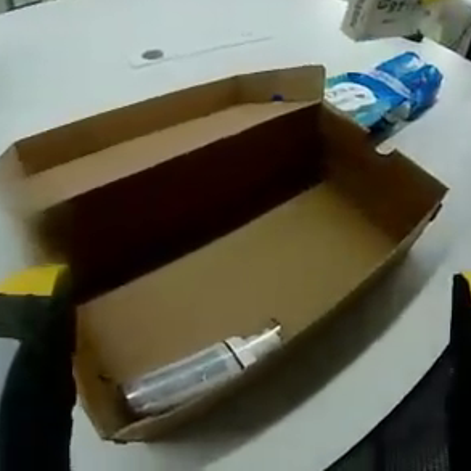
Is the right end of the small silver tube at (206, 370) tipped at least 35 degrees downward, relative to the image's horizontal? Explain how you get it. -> Ends: right (283, 330); left (126, 401)
Result: No
